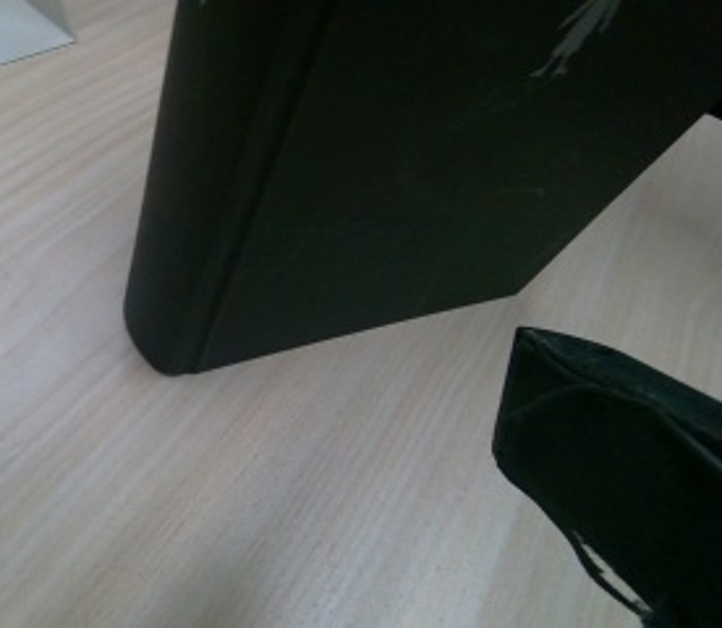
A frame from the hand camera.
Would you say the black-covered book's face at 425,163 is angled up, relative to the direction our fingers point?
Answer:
no
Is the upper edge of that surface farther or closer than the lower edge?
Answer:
closer
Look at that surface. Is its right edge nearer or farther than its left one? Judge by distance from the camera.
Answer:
farther
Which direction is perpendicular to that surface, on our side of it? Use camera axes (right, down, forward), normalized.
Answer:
(0.51, 0.77, -0.40)
